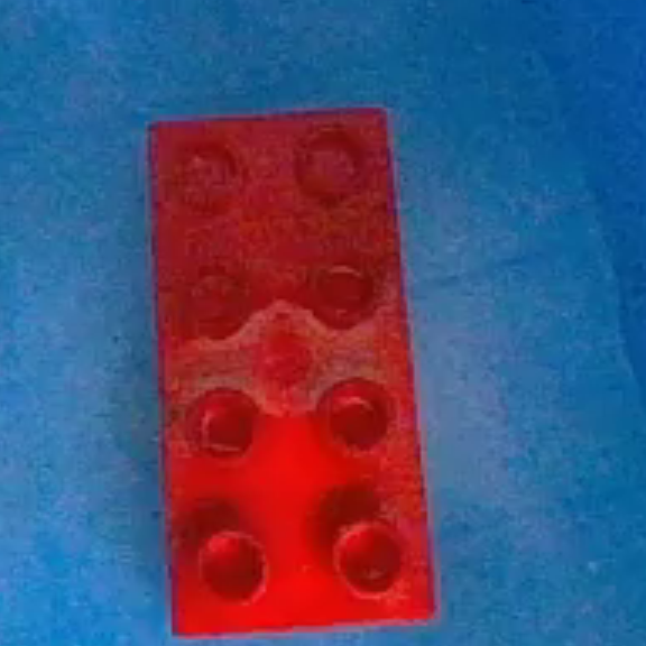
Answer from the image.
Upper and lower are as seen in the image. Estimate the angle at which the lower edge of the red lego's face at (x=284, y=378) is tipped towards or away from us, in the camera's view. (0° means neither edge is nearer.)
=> Towards by 6 degrees
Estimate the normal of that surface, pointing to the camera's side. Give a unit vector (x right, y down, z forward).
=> [0.01, -0.15, -0.99]
